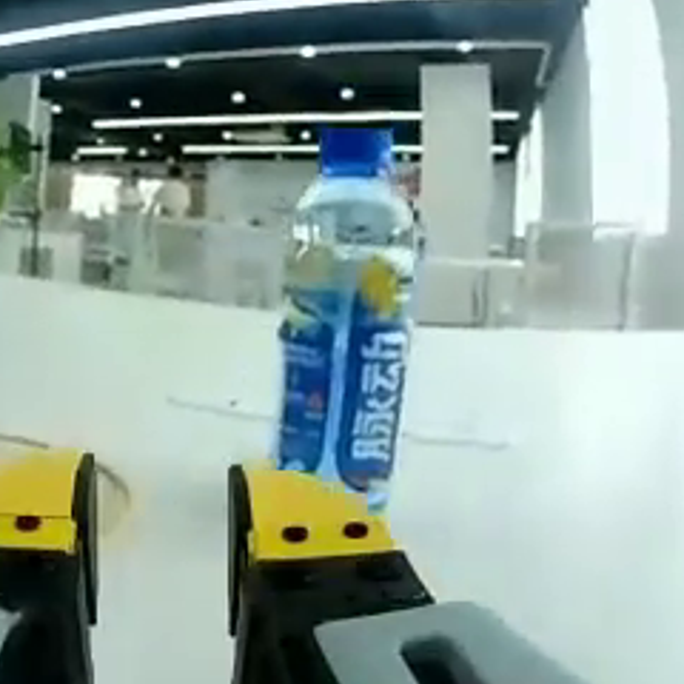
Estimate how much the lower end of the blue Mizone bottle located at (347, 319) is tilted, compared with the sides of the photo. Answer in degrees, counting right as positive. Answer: -4
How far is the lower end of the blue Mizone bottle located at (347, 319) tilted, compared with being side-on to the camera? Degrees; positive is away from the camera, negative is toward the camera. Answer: 7
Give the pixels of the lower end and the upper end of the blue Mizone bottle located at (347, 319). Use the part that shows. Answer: (328, 507) and (352, 129)
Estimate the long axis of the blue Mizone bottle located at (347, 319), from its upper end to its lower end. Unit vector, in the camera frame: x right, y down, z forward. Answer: [-0.05, 0.99, 0.14]
